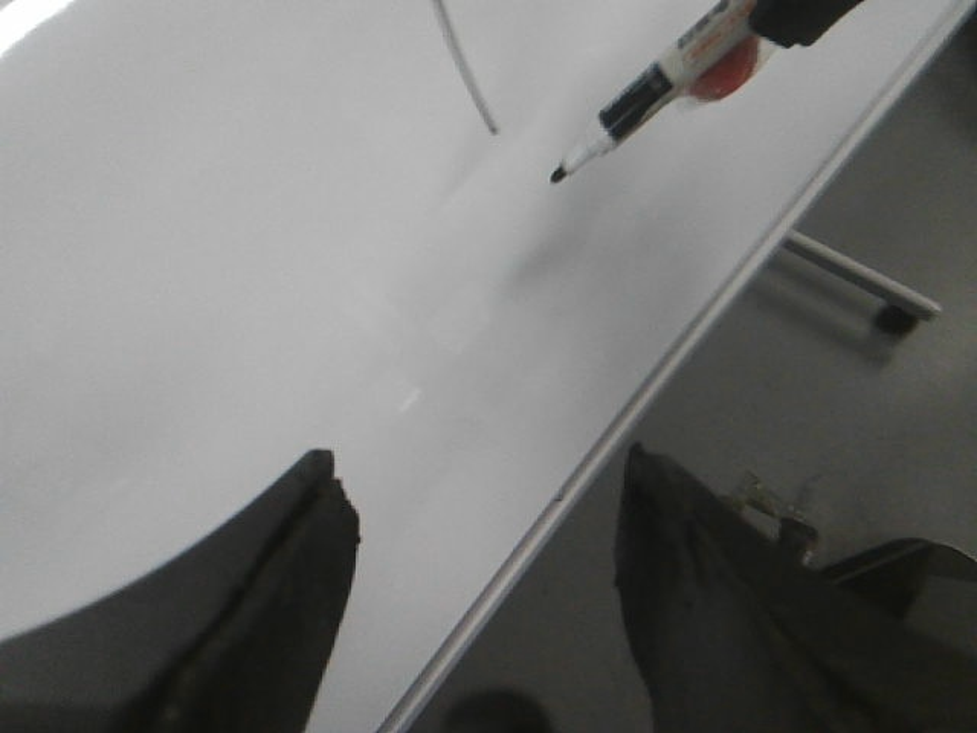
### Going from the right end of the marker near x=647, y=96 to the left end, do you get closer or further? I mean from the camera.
further

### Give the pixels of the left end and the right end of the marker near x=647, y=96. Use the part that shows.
x=550, y=180 and x=757, y=1

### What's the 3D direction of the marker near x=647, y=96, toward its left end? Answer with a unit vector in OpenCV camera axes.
x=-0.69, y=0.50, z=0.52

